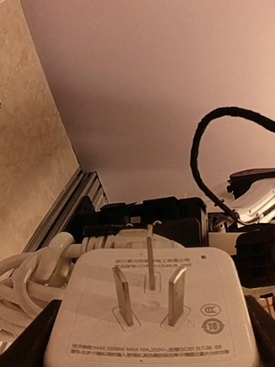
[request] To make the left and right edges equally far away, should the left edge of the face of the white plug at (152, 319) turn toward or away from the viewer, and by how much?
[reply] turn it toward the viewer by 2 degrees
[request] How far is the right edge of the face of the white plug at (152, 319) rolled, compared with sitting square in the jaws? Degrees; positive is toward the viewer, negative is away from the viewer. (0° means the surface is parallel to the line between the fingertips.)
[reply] 1
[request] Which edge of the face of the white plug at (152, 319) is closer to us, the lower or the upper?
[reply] lower
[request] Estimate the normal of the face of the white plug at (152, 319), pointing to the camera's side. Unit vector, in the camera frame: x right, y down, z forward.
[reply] x=-0.06, y=-0.87, z=-0.49
